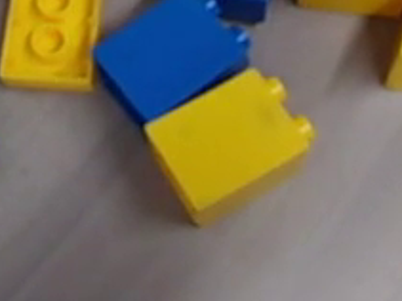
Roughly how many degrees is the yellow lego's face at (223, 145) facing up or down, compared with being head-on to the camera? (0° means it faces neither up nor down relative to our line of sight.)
16 degrees up
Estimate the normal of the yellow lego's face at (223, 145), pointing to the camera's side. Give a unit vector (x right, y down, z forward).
[-0.01, -0.26, -0.97]
